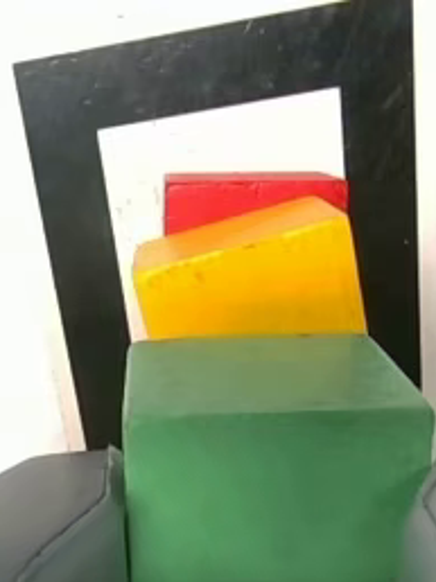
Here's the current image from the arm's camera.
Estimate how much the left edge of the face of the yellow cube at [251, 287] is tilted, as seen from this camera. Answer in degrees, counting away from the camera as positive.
-4
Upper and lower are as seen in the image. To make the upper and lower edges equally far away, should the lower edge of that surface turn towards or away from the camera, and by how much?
turn it towards the camera by 2 degrees
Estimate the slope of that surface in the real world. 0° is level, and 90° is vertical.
8 degrees
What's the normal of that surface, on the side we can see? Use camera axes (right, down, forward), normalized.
[0.04, 0.04, -1.00]
